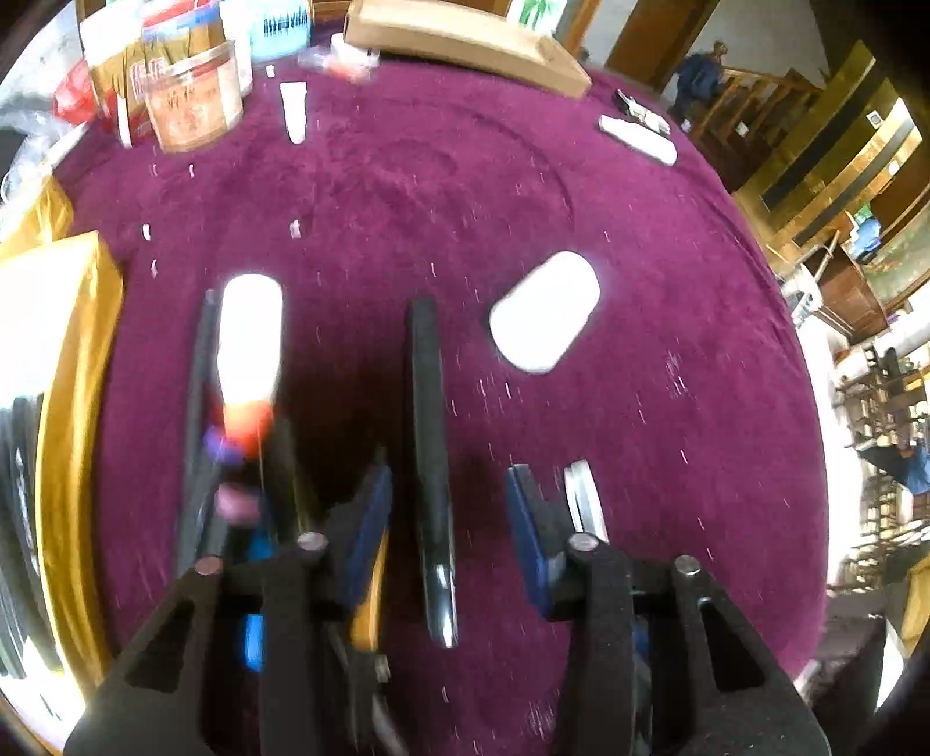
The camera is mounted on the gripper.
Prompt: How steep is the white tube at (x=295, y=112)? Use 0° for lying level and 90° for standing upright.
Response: 3°

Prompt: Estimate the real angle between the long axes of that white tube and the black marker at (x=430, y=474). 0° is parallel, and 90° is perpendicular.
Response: 17°

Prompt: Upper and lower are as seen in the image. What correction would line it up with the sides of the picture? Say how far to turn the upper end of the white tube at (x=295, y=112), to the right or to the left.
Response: turn it 2° to the right

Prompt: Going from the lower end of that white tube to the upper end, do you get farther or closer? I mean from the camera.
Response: farther

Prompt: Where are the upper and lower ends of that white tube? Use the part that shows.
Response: (x=294, y=80) and (x=296, y=145)

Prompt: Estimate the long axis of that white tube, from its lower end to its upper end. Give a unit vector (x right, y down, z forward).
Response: x=-0.31, y=-0.93, z=0.22

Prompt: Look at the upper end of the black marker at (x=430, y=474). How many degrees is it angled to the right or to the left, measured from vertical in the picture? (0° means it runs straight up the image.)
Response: 4° to the left

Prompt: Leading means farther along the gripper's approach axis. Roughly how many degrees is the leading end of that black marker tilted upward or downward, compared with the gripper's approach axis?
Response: 51° upward

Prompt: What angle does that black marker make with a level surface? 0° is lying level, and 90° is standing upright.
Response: 4°

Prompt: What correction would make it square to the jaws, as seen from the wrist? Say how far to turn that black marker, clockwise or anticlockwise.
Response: turn it 5° clockwise

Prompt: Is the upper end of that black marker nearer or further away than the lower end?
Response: further away

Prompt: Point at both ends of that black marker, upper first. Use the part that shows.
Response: (x=421, y=297) and (x=443, y=649)

